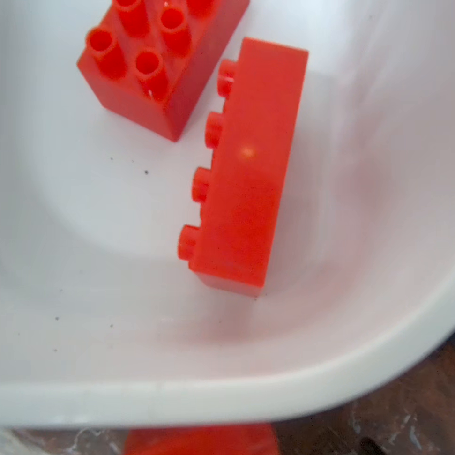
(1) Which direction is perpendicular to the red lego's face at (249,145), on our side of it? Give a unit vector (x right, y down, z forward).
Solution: (-0.16, -0.31, -0.94)
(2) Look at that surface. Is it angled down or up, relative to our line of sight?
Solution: Up.
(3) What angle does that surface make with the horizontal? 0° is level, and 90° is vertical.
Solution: 6 degrees.
